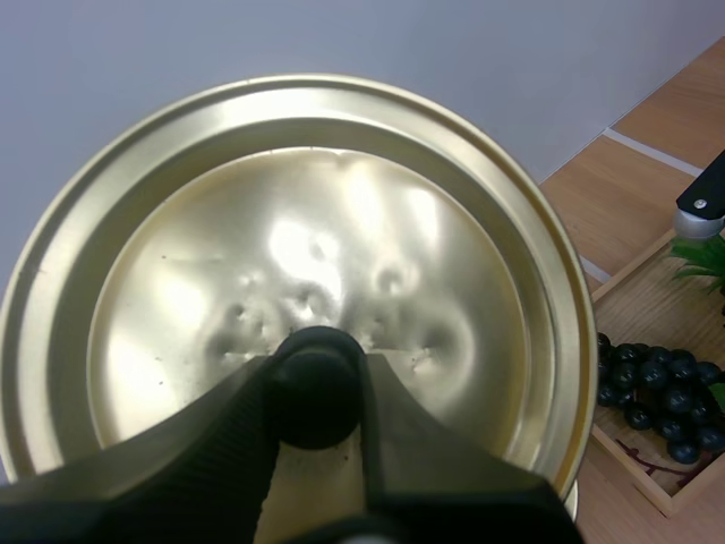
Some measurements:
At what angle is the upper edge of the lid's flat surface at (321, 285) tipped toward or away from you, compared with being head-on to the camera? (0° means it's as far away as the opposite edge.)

away from me by 4°

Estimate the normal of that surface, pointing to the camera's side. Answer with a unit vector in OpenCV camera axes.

(0.04, -0.09, -1.00)

